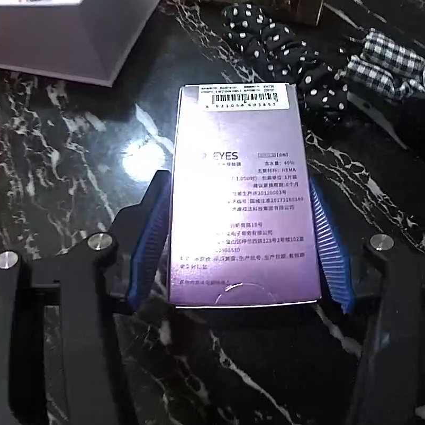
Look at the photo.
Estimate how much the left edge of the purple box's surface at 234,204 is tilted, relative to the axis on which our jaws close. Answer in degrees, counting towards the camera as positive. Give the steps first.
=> Normal (right, down, forward): (-0.05, -0.29, -0.96)
Line between the fingertips: (1.00, 0.01, -0.06)
Result: 0
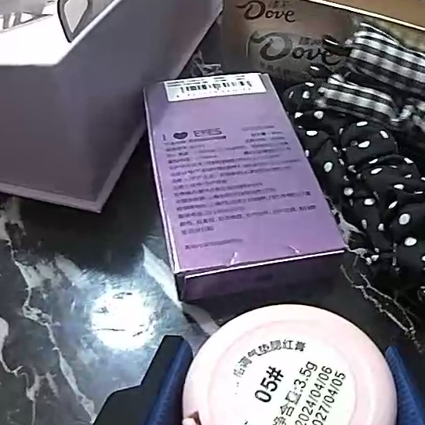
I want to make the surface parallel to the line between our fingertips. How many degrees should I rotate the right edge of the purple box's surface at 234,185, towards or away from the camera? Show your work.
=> Normal (right, down, forward): (0.03, -0.64, -0.77)
Line between the fingertips: (0.99, 0.00, -0.13)
Result: Turn it towards the camera by 7°.
